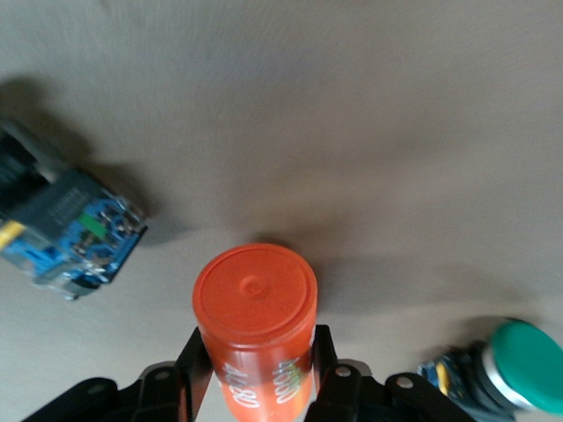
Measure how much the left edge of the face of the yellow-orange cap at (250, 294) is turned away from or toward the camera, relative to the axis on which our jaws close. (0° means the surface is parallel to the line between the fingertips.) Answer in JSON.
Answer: {"direction": "away", "degrees": 5}
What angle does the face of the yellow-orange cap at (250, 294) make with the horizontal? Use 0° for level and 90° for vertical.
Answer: 82°
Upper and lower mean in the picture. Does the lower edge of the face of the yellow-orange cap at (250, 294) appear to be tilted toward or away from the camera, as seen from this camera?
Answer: toward
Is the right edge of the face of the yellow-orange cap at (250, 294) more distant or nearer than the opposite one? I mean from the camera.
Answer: nearer
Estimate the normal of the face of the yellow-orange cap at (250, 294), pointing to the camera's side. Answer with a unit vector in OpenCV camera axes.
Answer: [-0.11, -0.68, -0.72]
